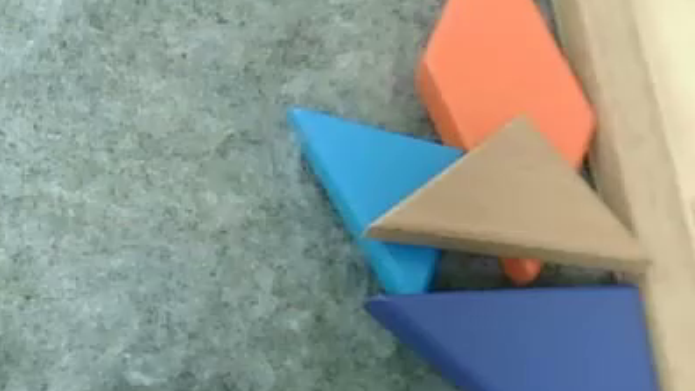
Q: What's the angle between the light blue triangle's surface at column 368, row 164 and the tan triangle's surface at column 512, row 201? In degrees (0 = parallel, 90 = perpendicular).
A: 2 deg.
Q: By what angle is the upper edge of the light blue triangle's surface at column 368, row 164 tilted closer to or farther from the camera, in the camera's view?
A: 28 deg farther.
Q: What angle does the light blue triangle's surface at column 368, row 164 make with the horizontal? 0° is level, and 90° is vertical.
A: 4 deg.
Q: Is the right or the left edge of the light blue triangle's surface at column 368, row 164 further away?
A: Right.
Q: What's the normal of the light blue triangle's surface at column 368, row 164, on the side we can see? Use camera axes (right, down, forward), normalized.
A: [0.23, -0.42, -0.88]
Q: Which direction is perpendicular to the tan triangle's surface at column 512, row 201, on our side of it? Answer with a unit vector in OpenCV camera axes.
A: [0.20, -0.43, -0.88]
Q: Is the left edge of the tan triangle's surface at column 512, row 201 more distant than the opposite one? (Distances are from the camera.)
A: No.
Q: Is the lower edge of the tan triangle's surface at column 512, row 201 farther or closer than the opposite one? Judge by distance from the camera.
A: Closer.
